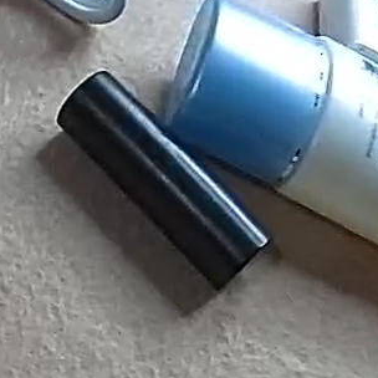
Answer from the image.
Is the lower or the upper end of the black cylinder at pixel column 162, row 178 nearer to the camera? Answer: The lower end.
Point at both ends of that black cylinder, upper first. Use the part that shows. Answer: column 75, row 88 and column 245, row 271
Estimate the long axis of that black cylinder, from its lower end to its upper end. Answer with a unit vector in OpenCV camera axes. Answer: x=-0.68, y=-0.71, z=0.17
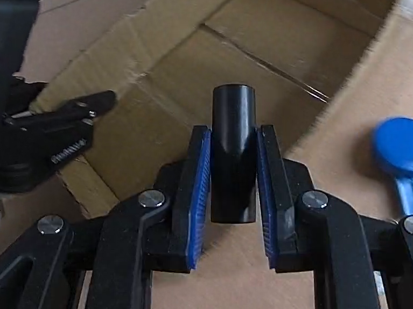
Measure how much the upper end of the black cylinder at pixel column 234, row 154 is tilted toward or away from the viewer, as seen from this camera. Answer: 3 deg away from the viewer.
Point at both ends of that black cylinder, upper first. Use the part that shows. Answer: column 234, row 84 and column 234, row 223
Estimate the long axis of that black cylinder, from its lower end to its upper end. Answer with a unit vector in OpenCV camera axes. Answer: x=0.01, y=-1.00, z=0.04
